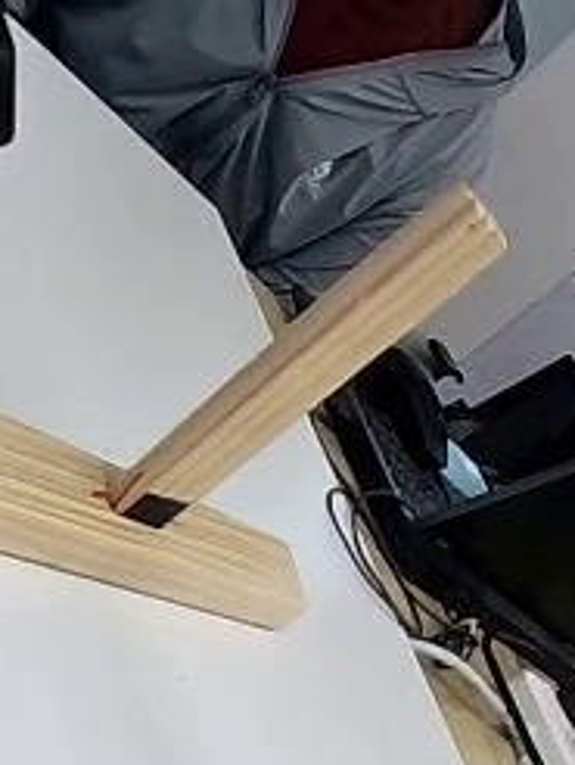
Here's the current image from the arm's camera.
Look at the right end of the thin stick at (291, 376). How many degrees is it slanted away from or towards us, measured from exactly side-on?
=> 18 degrees towards
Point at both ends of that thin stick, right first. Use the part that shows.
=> (485, 207) and (125, 520)
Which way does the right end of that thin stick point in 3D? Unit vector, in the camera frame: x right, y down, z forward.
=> x=0.75, y=-0.59, z=-0.30
